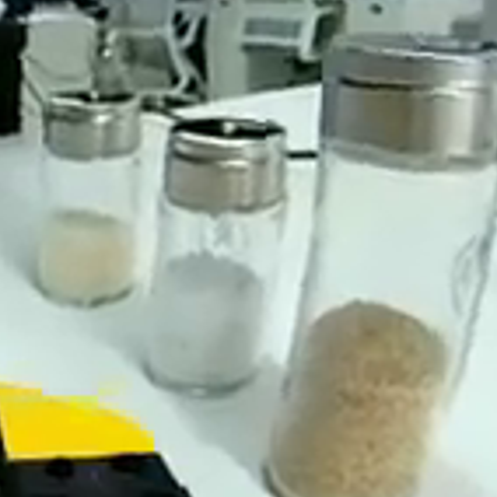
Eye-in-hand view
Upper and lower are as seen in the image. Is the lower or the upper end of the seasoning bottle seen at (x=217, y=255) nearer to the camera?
The upper end
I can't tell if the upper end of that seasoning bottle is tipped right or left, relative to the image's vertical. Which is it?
Right
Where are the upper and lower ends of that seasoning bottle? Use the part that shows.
(x=230, y=119) and (x=192, y=390)
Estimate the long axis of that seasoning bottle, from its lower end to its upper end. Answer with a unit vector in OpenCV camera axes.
(0.11, -0.93, -0.35)
